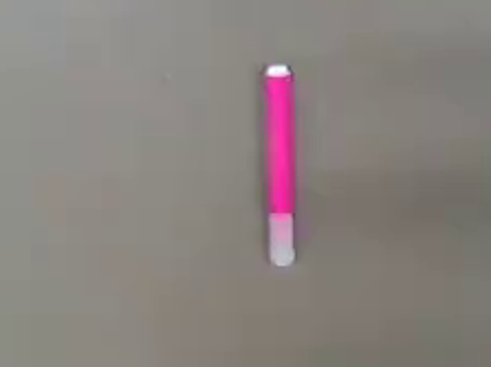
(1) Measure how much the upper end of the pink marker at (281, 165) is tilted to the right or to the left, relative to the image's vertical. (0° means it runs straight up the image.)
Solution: 1° to the left.
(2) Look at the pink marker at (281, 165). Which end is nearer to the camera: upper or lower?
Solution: The upper end.
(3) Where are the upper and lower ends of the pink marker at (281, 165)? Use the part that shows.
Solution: (280, 64) and (281, 267)
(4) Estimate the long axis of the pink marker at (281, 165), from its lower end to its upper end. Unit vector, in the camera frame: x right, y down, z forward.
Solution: [-0.01, -0.98, -0.19]
